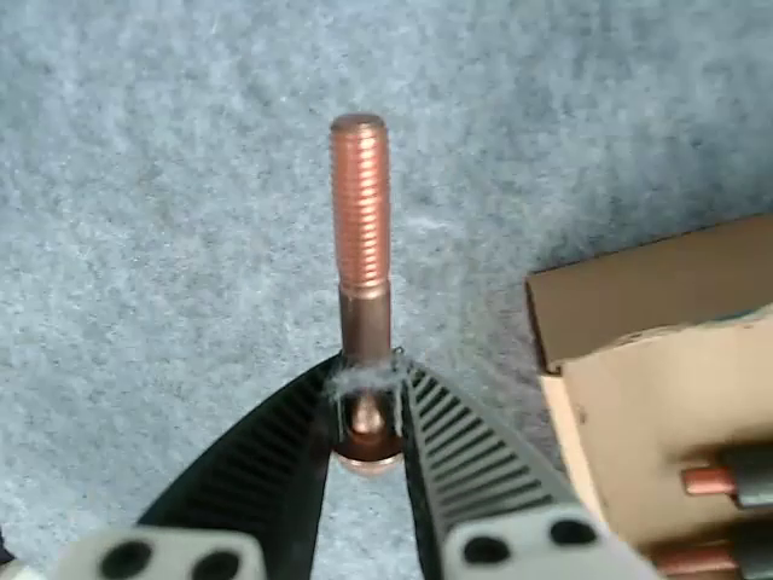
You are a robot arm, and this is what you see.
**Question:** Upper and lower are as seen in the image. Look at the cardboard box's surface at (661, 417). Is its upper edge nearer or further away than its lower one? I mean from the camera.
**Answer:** Nearer.

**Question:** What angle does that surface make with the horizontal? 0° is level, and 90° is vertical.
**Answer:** 0°.

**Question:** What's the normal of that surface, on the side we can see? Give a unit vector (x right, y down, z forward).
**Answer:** x=-0.15, y=0.38, z=-0.91

